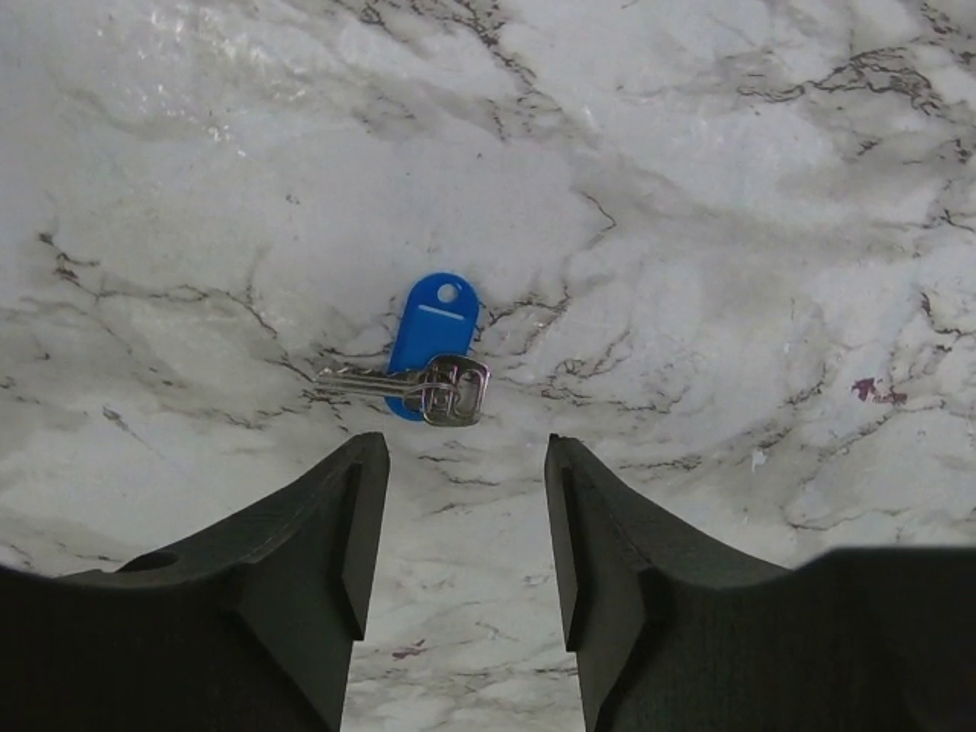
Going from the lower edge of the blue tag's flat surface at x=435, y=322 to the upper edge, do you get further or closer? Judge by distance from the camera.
closer
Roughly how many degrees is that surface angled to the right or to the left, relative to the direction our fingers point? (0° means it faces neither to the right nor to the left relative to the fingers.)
6° right
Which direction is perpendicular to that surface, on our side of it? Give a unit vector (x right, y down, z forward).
x=0.09, y=0.33, z=-0.94
